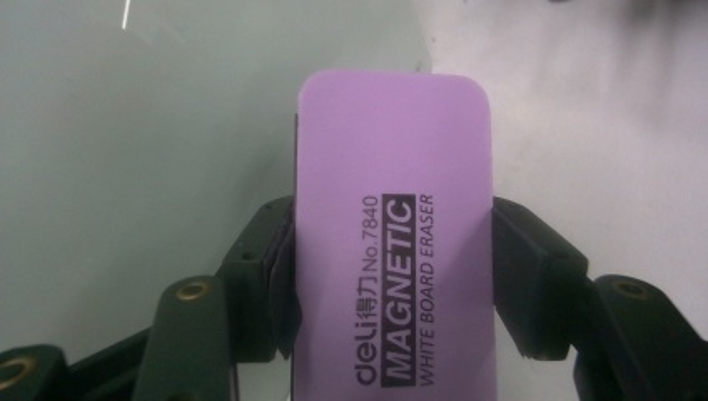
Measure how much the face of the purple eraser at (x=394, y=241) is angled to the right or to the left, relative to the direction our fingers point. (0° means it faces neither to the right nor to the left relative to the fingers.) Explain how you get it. Normal (right, down, forward): [0.11, -0.13, -0.98]
Fingers: [0.00, -0.30, 0.95]
Result: 7 degrees right
